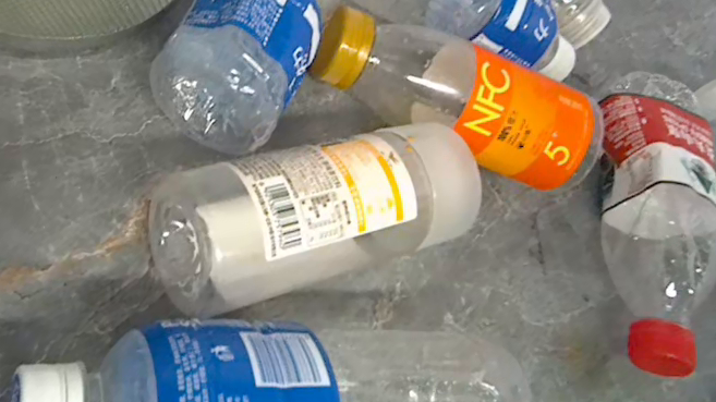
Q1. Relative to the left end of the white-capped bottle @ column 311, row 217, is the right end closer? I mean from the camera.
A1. Nope

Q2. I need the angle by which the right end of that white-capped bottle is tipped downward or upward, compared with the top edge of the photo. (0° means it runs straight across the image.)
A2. Up by 16 deg

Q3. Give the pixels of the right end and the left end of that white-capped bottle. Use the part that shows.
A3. column 478, row 169 and column 151, row 262

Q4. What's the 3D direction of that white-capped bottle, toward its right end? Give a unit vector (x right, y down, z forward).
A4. x=0.79, y=-0.22, z=0.57

